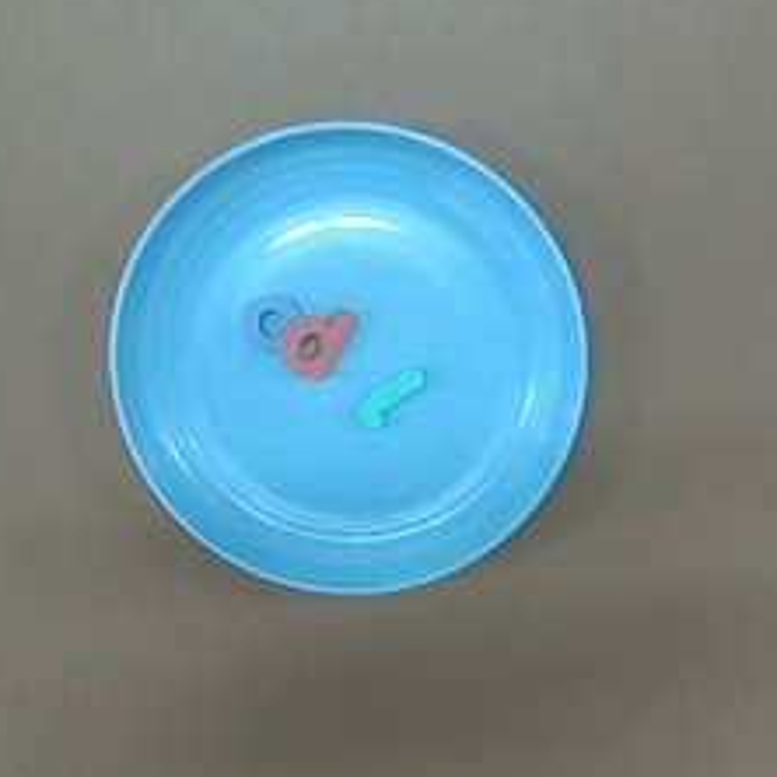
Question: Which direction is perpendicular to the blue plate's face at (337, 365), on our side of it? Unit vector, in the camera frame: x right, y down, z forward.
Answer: [-0.04, 0.14, -0.99]

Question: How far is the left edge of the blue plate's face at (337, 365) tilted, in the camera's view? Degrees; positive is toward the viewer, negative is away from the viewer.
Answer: -4

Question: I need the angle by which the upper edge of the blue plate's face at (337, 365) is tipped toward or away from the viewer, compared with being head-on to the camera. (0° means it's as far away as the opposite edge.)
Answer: 7° toward the viewer

